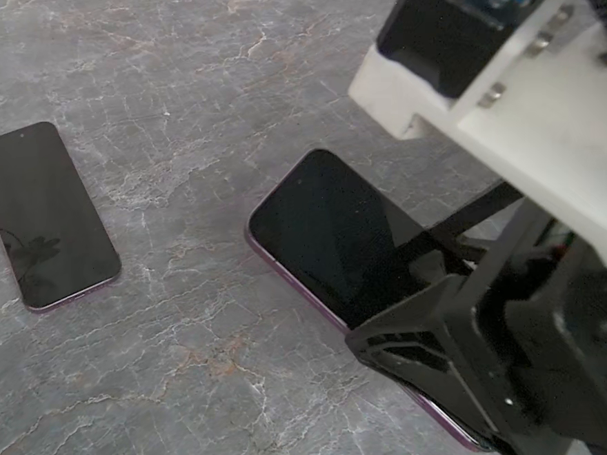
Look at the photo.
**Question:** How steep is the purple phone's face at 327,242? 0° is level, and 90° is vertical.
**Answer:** 10°

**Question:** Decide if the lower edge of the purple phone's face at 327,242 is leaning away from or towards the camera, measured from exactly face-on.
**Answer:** towards the camera

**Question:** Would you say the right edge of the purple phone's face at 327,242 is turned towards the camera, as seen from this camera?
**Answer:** no

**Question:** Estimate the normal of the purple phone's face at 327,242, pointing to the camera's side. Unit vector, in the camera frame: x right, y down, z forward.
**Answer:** (0.36, -0.40, -0.84)

